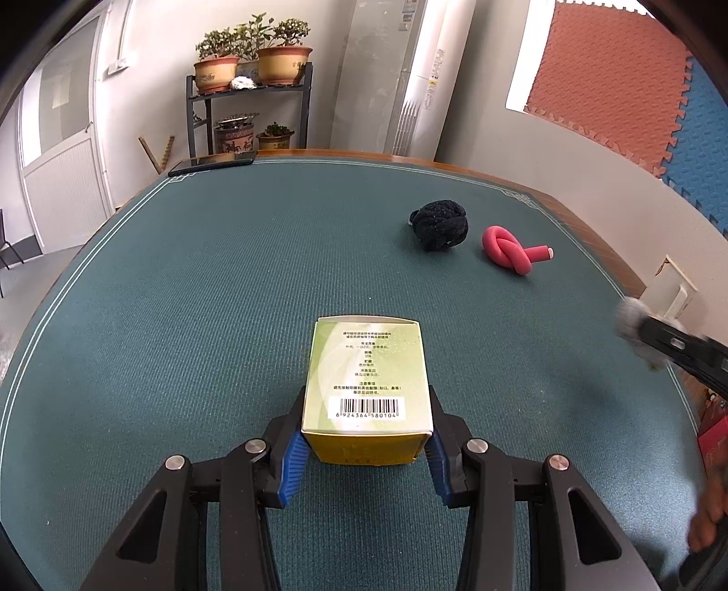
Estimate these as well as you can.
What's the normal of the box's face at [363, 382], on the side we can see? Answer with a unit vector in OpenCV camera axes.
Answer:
[0.01, -0.72, -0.69]
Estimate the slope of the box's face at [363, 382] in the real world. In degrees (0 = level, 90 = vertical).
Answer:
7 degrees
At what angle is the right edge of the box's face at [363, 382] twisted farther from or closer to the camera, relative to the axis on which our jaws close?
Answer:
0 degrees
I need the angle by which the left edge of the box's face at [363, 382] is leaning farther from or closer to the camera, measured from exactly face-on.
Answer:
1 degree closer to the camera
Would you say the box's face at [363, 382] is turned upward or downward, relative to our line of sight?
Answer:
upward
